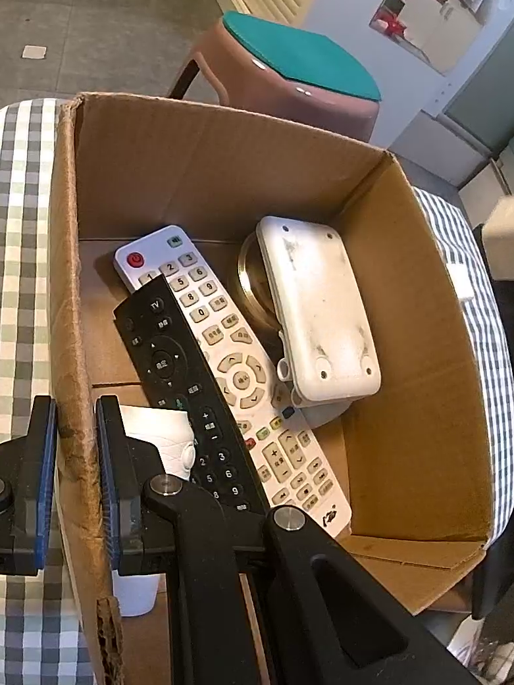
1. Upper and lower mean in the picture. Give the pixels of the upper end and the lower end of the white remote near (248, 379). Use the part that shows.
(152, 223) and (328, 540)
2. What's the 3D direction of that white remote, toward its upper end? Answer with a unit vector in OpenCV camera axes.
x=-0.52, y=-0.85, z=0.01
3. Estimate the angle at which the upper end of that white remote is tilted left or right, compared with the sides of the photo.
29° left
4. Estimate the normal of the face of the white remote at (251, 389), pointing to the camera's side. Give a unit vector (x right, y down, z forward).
x=0.49, y=-0.31, z=-0.82
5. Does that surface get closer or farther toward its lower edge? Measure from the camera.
closer
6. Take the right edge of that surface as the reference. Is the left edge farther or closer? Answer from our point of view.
closer
